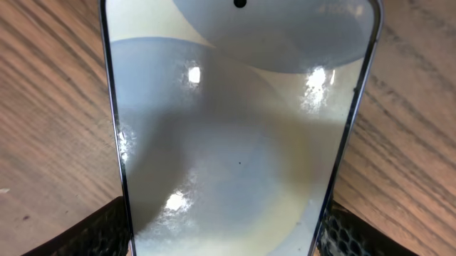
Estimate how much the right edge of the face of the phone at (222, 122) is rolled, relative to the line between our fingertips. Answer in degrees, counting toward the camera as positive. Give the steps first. Normal (right, down, forward): (-0.02, 0.33, -0.94)
Line between the fingertips: (1.00, 0.01, 0.00)
Result: 1
